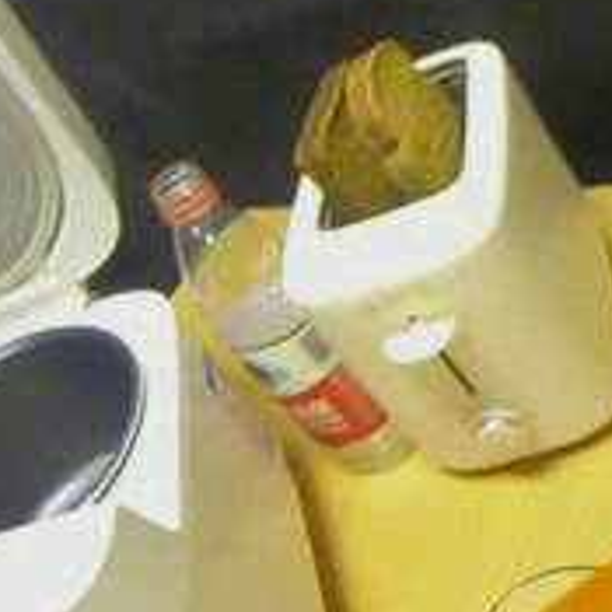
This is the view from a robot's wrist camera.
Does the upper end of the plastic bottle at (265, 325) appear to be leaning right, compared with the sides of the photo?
No
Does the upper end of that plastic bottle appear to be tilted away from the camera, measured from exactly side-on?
No
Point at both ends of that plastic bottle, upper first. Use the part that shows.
(163, 169) and (380, 473)
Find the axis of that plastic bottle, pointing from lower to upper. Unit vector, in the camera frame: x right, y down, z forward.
(-0.46, -0.76, -0.47)
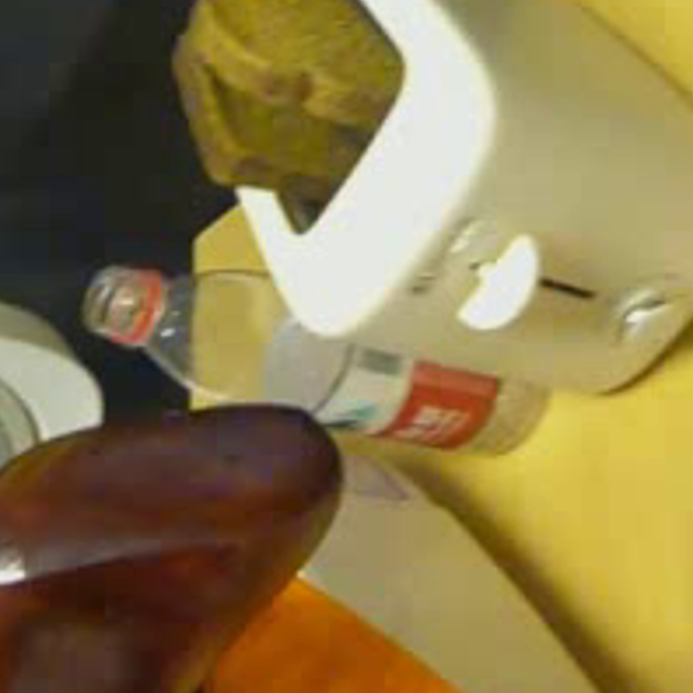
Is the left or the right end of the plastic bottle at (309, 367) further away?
Right
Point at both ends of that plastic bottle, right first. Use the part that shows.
(529, 439) and (90, 289)
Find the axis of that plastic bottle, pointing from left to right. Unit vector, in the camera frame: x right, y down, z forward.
(0.80, 0.33, 0.50)
